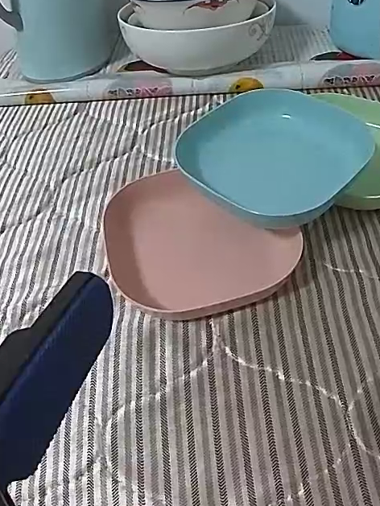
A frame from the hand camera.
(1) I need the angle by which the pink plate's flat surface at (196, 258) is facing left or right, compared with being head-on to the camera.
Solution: Left by 12°
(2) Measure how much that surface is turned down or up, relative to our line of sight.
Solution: Up by 38°
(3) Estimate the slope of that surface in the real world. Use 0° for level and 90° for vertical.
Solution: 4°
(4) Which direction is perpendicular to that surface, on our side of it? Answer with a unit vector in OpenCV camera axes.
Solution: (-0.17, -0.61, -0.77)
